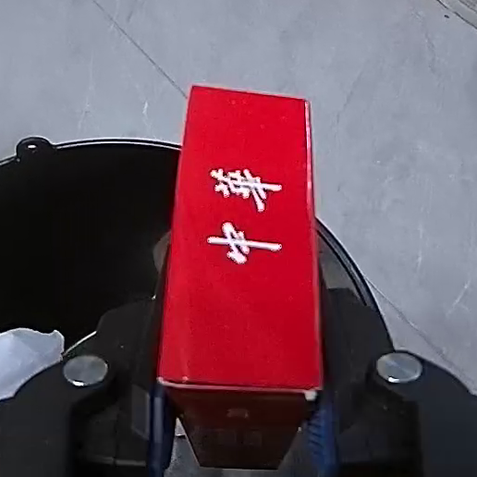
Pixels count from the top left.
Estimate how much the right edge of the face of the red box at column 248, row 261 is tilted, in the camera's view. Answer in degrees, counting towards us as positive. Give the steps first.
Normal (right, down, forward): (0.07, -0.42, -0.90)
Result: -5
